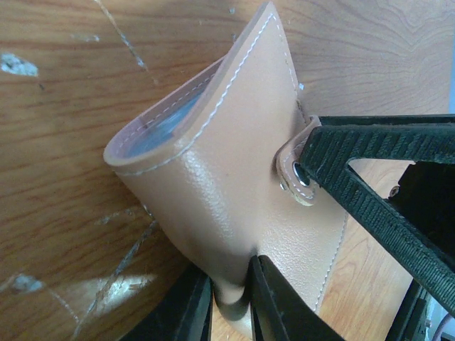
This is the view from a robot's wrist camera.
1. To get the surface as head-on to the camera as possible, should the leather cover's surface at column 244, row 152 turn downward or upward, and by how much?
turn it up by 2°
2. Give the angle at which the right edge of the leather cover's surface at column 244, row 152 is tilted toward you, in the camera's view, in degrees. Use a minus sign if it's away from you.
-55
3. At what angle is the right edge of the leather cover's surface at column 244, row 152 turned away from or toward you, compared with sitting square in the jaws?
away by 52°
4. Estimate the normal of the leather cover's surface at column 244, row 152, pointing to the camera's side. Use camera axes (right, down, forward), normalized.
[0.78, 0.06, -0.62]
